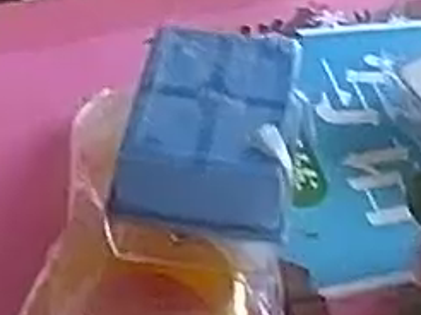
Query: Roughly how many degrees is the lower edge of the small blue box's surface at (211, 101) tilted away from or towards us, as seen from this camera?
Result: 50 degrees towards
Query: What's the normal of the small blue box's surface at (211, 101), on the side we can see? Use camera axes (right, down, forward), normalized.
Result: (0.03, -0.73, -0.68)
